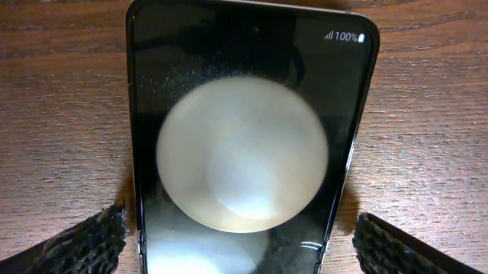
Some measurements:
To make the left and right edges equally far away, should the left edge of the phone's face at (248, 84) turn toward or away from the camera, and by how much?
Turn it away from the camera by 3 deg.
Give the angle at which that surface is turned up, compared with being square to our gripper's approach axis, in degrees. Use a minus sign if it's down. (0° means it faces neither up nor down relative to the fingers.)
12
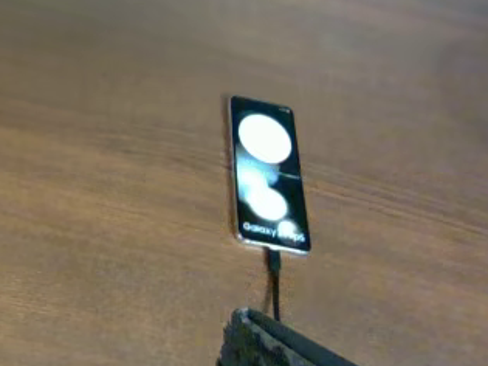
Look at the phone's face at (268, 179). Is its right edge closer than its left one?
No.
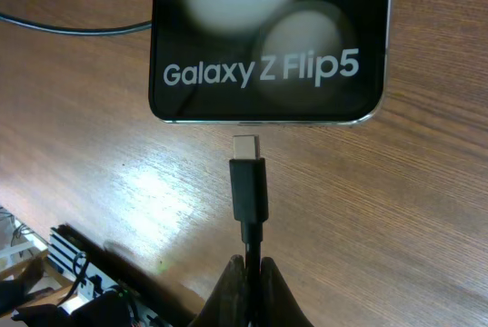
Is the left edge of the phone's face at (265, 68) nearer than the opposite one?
No.
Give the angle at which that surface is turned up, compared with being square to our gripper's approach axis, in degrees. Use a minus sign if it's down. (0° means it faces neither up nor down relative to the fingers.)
24
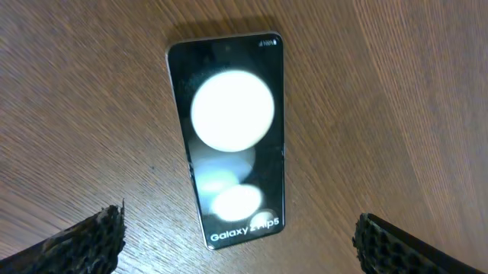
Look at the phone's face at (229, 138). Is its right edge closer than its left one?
No.
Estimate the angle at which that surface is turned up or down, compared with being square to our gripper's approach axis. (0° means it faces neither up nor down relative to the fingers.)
Up by 3 deg.
